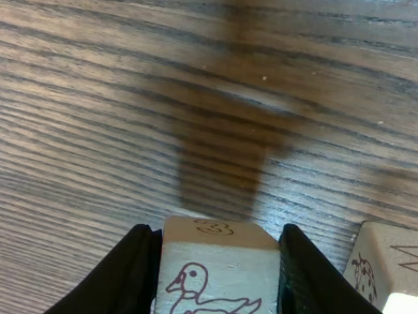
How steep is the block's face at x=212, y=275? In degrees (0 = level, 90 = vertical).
26 degrees
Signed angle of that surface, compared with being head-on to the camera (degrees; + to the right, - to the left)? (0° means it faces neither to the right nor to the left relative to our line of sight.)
5
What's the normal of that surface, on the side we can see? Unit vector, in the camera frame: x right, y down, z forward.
(0.07, 0.07, -1.00)
